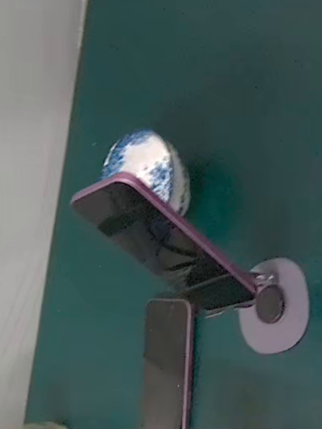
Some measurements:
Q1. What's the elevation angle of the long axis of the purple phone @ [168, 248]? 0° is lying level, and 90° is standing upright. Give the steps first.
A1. Ends: left [87, 176]; right [243, 314]
Axis, right to left (right, down, forward): x=-0.68, y=-0.60, z=-0.43
Up: x=-0.74, y=-0.20, z=-0.64
Result: 64°

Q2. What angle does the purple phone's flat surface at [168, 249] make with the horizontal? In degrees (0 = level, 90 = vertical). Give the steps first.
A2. Normal (right, down, forward): x=-0.27, y=0.75, z=-0.60
Up: x=-0.74, y=-0.20, z=-0.64
Result: 64°

